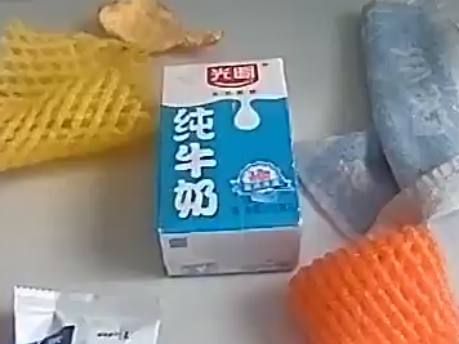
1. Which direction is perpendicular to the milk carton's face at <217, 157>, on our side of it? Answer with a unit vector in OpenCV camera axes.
[-0.05, -0.61, -0.79]
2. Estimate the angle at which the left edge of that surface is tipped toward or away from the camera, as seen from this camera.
4 degrees away
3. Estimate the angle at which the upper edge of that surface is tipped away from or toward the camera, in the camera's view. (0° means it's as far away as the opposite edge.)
39 degrees away
